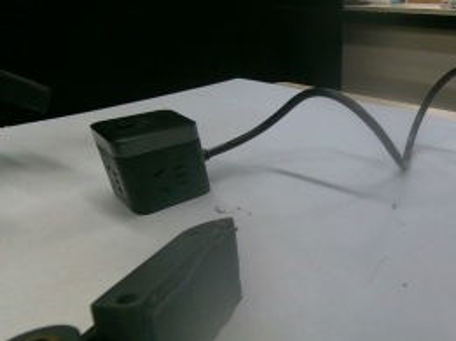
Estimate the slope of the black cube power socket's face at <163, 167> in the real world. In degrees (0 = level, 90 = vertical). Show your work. Normal (right, down, forward): [0.43, 0.28, -0.86]
Up: [-0.17, -0.90, -0.40]
Result: 89°
